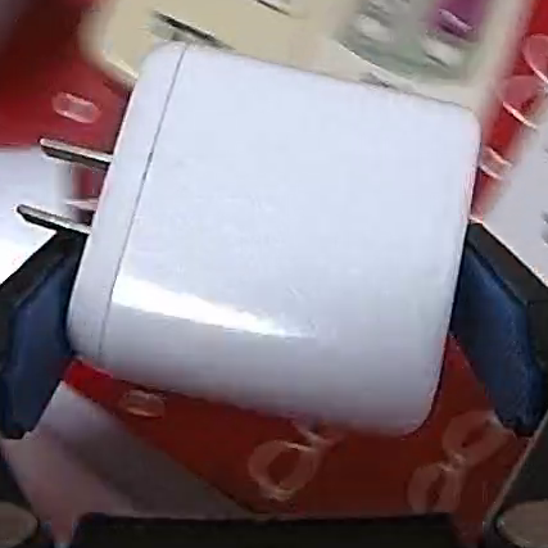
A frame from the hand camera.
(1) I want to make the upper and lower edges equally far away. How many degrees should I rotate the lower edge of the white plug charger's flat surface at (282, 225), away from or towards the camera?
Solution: Turn it 16° away from the camera.
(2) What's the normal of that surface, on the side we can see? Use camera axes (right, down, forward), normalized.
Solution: [0.00, -0.23, -0.97]
